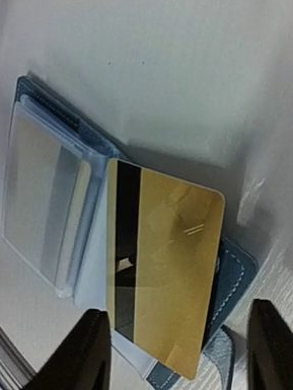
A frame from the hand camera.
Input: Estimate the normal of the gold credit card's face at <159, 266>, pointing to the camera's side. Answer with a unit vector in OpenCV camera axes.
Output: (-0.68, 0.21, -0.70)
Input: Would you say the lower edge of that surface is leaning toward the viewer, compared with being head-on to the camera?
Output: Nope
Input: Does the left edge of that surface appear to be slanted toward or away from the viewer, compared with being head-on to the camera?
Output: Away from the viewer
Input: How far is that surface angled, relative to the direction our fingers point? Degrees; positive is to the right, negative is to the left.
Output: -41
